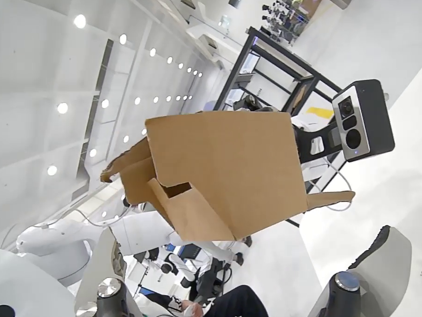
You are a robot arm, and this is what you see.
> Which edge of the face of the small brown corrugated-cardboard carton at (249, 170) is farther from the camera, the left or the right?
Right
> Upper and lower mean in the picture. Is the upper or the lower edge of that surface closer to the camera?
Lower
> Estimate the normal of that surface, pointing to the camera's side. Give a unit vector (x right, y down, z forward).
[0.48, -0.24, -0.84]
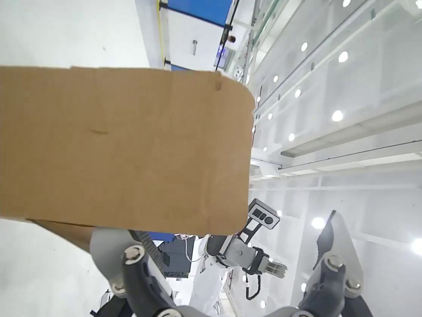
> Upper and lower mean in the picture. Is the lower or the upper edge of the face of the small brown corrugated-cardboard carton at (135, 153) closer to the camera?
Lower
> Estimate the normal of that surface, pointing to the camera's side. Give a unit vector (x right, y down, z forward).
[-0.05, -0.34, -0.94]
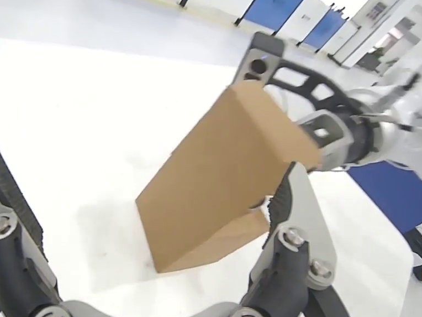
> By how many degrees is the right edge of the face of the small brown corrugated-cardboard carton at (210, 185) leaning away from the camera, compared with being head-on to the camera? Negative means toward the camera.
-44
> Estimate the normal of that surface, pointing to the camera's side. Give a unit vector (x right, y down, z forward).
[-0.69, 0.03, -0.73]
